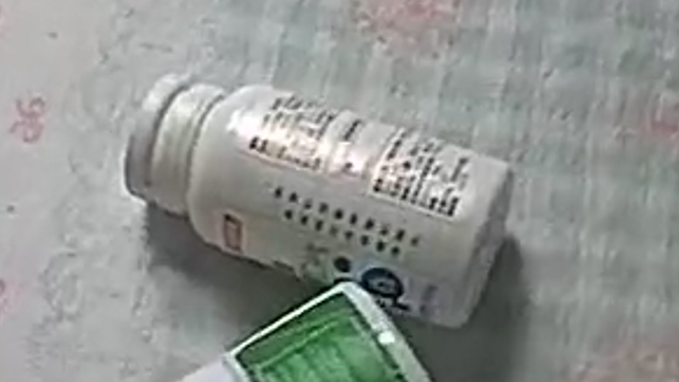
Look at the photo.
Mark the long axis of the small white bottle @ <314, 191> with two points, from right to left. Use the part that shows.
<497, 255> and <130, 127>
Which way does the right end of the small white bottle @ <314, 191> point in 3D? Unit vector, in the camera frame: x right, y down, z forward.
[0.91, 0.32, -0.25]
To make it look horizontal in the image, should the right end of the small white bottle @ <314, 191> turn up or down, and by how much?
Turn it up by 19 deg.
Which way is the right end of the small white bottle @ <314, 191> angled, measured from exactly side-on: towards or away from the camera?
Towards.
